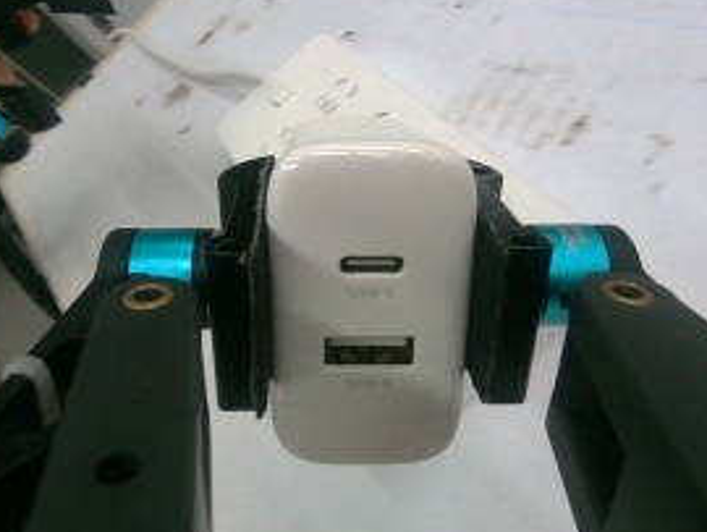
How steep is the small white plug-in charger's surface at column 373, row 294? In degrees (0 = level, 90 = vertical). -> 56 degrees
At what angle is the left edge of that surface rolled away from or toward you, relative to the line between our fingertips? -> 2 degrees away
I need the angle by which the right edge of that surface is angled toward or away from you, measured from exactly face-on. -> 5 degrees away
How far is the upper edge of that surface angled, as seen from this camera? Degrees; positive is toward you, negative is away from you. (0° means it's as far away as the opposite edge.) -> 19
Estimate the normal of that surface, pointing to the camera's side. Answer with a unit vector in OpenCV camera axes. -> [0.05, 0.27, -0.96]
